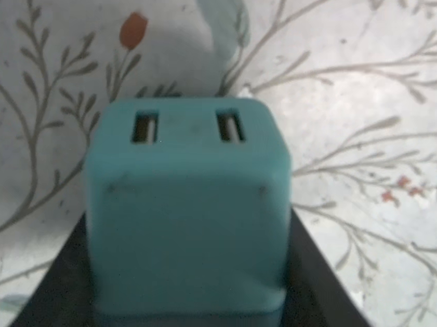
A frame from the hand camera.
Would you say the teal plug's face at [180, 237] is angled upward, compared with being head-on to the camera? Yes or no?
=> no
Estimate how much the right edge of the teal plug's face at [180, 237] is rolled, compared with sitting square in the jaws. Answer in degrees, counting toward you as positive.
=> 1
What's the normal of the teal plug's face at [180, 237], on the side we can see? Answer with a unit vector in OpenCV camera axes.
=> (0.07, 0.51, -0.86)
